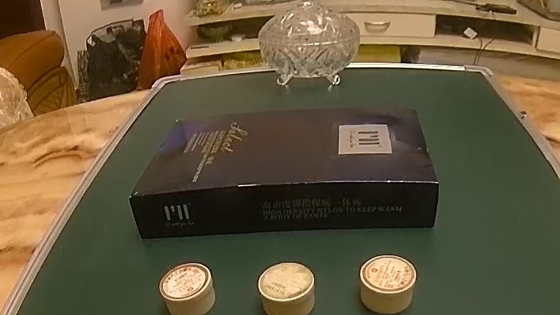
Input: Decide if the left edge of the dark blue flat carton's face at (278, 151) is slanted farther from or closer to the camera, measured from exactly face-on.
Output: farther
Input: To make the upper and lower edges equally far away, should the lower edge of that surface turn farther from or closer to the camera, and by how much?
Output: turn it farther from the camera by 62 degrees
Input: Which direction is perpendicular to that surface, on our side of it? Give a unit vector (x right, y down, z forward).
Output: x=-0.09, y=-0.87, z=-0.48
